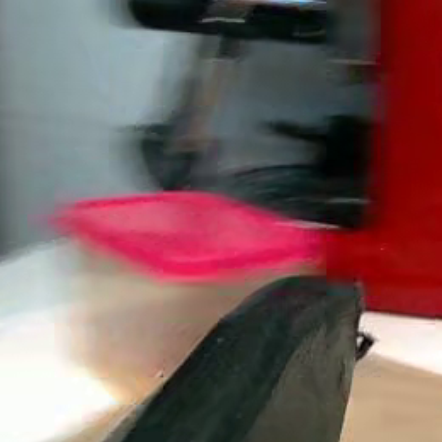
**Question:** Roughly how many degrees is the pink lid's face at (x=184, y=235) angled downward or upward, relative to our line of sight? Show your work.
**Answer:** Normal (right, down, forward): x=-0.01, y=-0.97, z=-0.26
Result: 74° upward.

